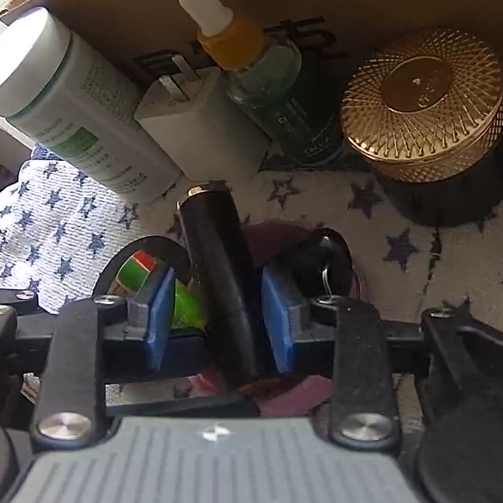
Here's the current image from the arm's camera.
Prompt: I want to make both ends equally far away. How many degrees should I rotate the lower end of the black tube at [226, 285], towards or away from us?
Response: turn it away from us by 37°

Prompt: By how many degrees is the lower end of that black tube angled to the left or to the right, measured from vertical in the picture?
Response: right by 11°

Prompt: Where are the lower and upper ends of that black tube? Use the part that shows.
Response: [245, 386] and [208, 183]

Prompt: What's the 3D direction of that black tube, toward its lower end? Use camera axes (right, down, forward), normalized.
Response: x=0.18, y=0.76, z=-0.62

